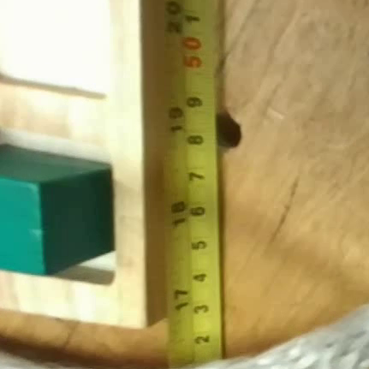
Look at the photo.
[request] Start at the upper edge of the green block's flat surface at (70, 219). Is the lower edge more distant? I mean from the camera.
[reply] yes
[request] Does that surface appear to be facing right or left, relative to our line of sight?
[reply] right
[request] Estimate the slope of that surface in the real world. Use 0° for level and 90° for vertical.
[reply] 86°
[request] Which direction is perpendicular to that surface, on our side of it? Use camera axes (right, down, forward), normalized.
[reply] [0.84, 0.14, -0.53]
